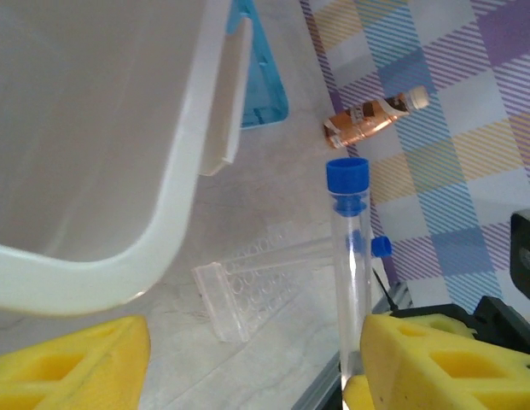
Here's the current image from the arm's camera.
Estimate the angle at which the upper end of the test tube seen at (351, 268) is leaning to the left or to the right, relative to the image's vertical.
0 degrees
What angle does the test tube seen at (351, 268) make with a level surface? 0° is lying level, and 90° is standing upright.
22 degrees
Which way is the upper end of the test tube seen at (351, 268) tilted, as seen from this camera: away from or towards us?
towards
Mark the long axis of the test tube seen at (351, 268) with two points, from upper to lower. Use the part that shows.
(351, 158) and (350, 390)
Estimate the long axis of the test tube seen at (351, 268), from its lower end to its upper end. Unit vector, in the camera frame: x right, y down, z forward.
(-0.10, -0.92, -0.38)
